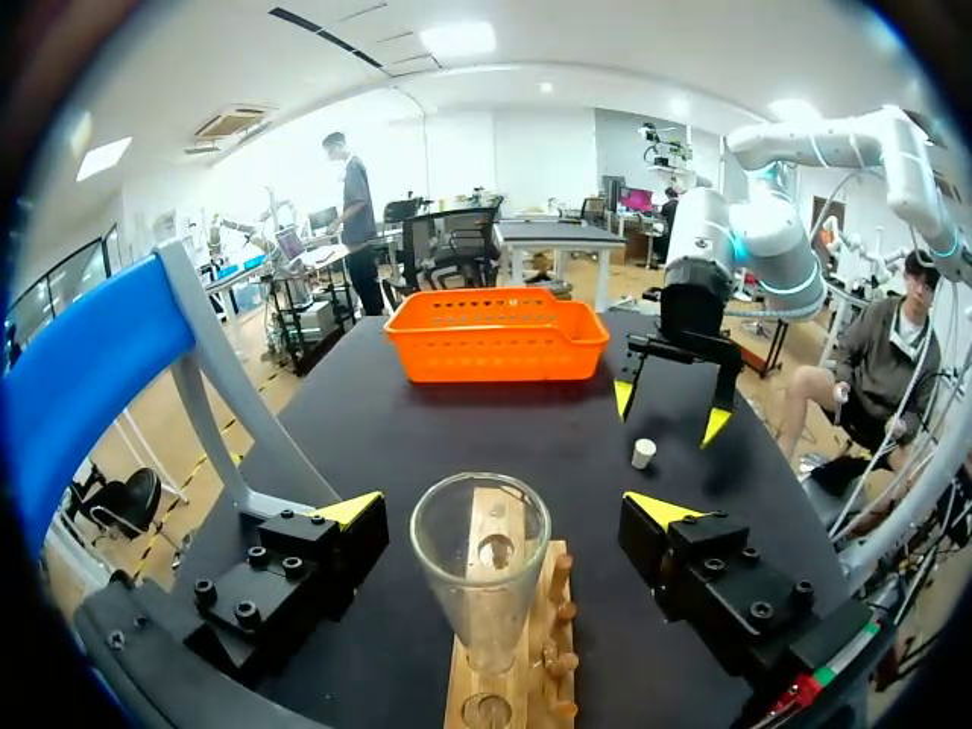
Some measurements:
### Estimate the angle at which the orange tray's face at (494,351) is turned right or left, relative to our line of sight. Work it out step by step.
Normal (right, down, forward): x=-0.05, y=0.66, z=-0.75
Result: 2° left

